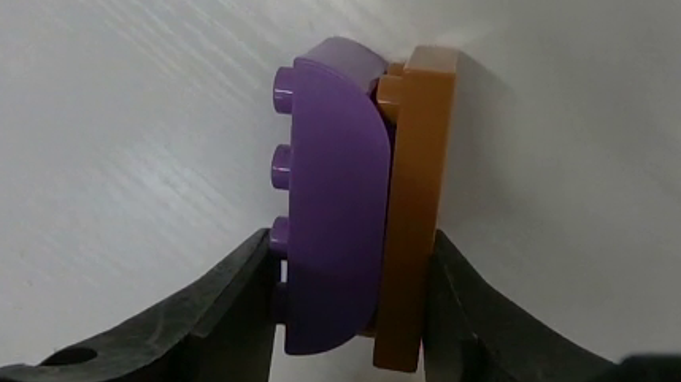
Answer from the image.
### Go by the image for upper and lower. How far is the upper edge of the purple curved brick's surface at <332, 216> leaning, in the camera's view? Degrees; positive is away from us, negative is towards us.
-24

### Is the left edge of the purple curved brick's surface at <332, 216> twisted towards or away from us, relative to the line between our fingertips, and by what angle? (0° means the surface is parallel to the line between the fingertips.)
4° away

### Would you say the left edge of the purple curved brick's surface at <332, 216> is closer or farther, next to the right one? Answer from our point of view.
farther

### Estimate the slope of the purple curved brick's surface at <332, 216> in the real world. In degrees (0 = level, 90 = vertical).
1°

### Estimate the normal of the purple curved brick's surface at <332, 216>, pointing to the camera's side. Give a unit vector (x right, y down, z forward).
[-0.13, 0.36, -0.92]

